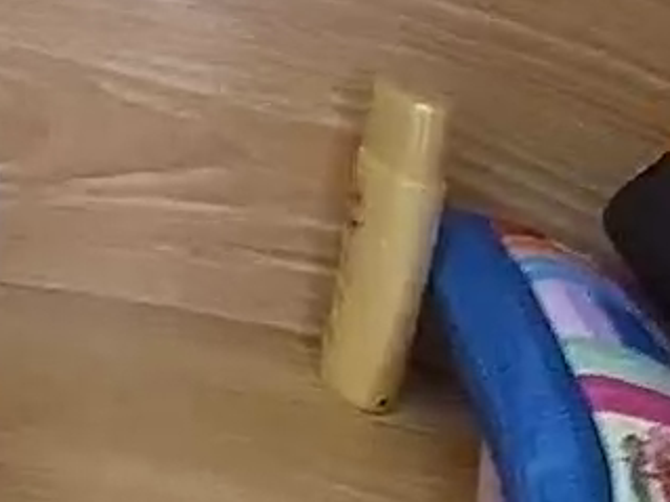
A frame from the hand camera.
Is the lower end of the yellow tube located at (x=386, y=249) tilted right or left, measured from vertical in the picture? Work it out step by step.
Ends: lower (x=355, y=410); upper (x=409, y=88)
Result: Left
